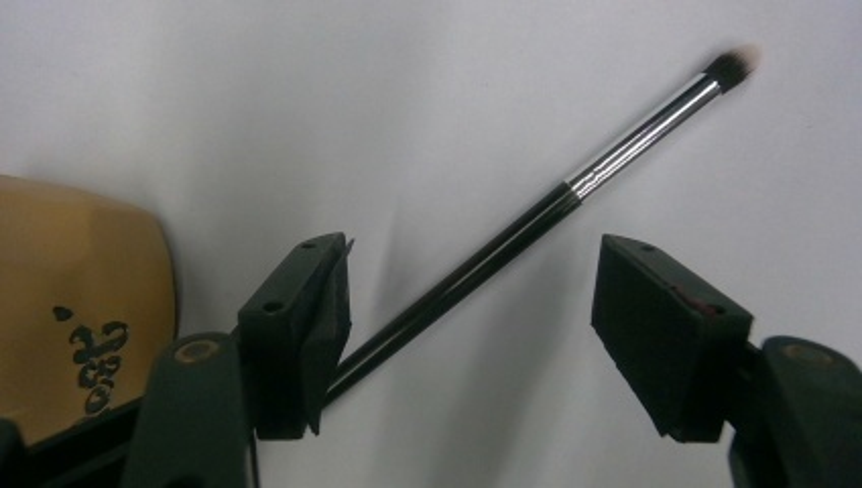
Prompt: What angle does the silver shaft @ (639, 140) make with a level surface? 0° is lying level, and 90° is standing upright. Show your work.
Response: Ends: left (574, 191); right (714, 80)
Axis, right to left (right, down, forward): x=-0.76, y=0.63, z=0.19
Up: x=-0.06, y=0.16, z=-0.98
Result: 2 degrees.

